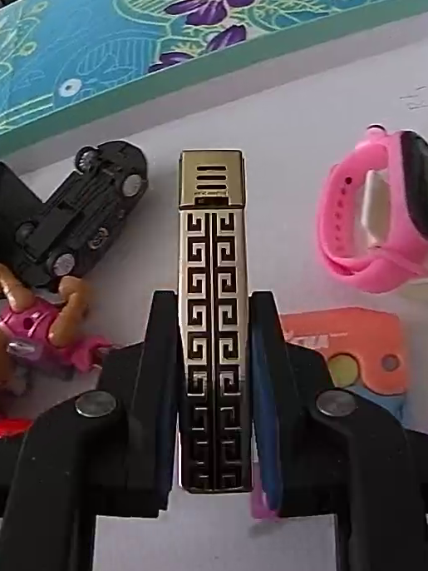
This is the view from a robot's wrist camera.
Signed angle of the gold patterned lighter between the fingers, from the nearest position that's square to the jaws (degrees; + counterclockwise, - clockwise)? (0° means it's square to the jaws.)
0

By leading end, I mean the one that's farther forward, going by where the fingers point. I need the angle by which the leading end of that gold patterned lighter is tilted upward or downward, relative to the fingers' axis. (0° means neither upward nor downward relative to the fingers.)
50 degrees upward.

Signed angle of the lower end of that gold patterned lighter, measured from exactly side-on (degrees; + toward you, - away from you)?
9

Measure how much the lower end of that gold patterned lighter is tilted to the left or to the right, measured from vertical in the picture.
0 degrees.

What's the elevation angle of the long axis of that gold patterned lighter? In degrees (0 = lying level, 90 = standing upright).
11 degrees.

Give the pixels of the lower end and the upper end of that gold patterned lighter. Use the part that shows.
[214, 492] and [214, 150]

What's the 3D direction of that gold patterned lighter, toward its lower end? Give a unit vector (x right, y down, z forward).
x=0.00, y=0.98, z=-0.22

